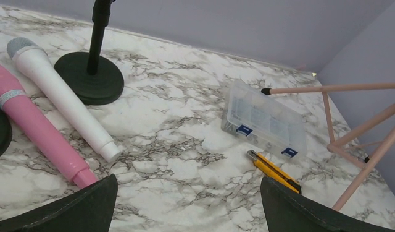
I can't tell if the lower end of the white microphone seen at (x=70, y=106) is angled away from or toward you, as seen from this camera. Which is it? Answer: toward
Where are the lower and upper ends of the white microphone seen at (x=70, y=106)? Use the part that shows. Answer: (x=115, y=158) and (x=12, y=39)
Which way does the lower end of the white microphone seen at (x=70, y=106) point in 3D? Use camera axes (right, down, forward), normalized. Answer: [0.67, 0.73, -0.16]
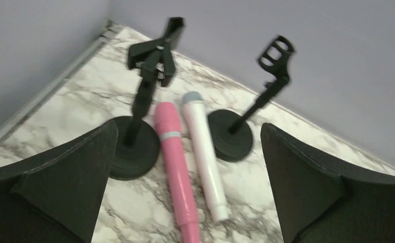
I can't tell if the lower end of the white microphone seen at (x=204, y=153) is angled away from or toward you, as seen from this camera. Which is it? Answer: toward
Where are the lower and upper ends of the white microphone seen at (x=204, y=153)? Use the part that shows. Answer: (x=220, y=221) and (x=189, y=91)
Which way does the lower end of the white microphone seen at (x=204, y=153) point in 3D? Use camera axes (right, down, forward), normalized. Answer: [0.21, 0.89, -0.41]
